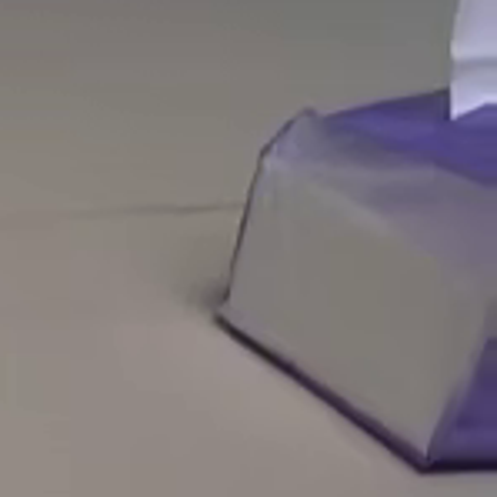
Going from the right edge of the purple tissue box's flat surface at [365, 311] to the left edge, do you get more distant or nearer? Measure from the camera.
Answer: More distant
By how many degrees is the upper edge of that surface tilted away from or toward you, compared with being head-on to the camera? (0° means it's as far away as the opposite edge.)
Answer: Away by 5°
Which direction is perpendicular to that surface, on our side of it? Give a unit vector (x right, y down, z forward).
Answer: [-0.85, -0.06, -0.52]
